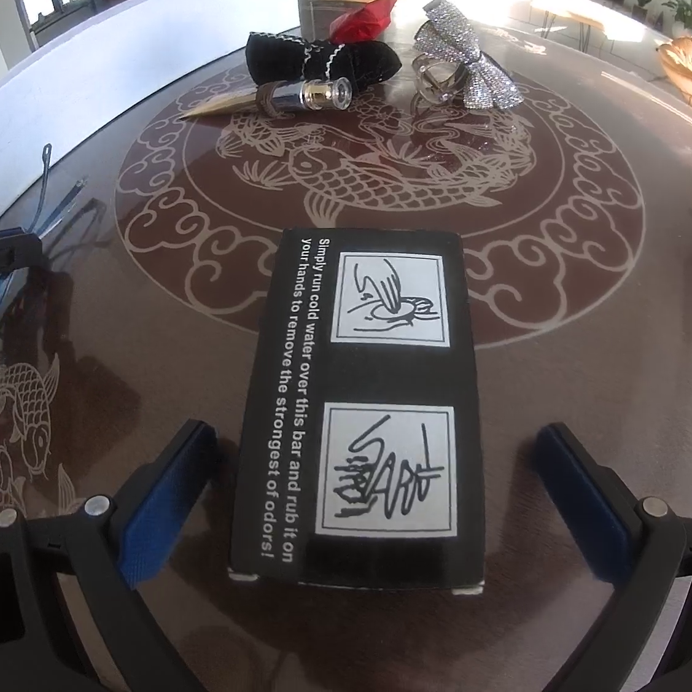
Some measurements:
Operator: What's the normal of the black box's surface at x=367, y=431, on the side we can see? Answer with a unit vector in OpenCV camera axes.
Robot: [-0.07, -0.46, -0.89]
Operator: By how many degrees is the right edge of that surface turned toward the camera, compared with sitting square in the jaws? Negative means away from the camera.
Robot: 1
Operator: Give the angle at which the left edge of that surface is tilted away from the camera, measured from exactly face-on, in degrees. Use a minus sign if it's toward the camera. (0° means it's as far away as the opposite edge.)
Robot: 1
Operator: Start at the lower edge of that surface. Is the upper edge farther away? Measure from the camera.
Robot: Yes
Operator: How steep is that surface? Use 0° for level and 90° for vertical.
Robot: 1°
